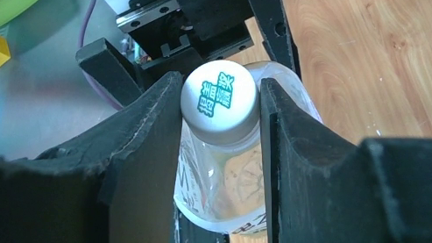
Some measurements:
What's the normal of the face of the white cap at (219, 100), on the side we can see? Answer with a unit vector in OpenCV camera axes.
(-0.15, -0.14, -0.98)
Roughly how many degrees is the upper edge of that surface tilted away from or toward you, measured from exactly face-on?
11° away from me
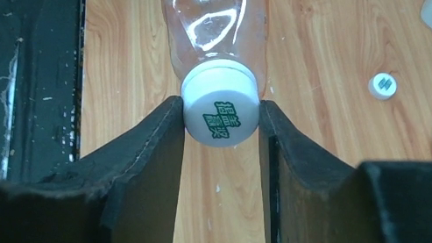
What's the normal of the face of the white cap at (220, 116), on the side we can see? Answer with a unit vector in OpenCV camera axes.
(0.01, 0.64, -0.77)
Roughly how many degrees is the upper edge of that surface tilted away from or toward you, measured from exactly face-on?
39° toward me
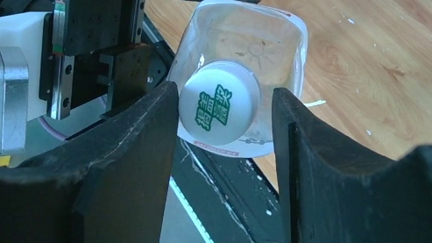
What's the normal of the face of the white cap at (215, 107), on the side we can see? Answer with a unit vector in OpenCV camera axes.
(-0.25, 0.09, -0.96)
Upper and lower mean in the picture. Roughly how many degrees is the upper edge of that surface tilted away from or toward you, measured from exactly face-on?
3° toward me
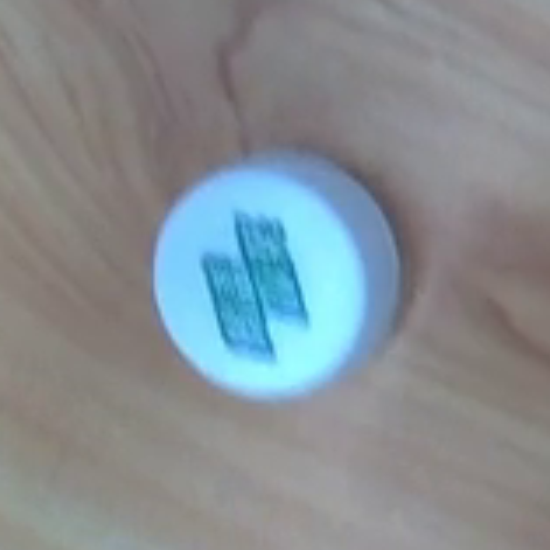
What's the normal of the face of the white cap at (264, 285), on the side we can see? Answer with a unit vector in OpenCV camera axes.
(-0.35, 0.19, -0.92)
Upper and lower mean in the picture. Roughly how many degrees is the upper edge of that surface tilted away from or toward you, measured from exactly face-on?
12° toward me
